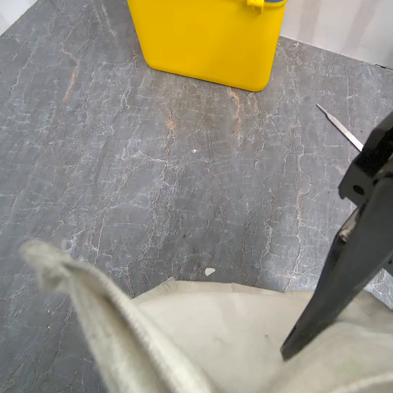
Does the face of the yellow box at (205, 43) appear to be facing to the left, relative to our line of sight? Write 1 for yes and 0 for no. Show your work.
Normal (right, down, forward): [-0.27, 0.89, -0.37]
Result: 1
